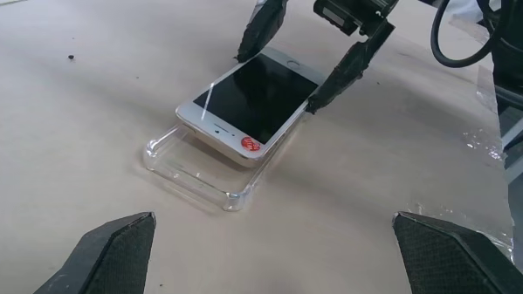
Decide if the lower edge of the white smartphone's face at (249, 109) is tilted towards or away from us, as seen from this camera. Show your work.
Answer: Normal (right, down, forward): (0.25, -0.74, -0.63)
Result: Towards us.
